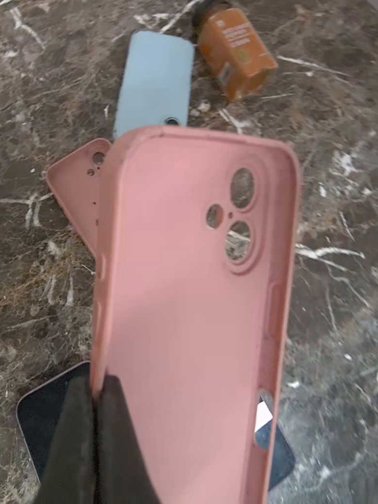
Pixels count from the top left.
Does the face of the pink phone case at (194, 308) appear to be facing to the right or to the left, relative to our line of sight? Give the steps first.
Normal (right, down, forward): (0.65, 0.22, -0.72)
Result: Right
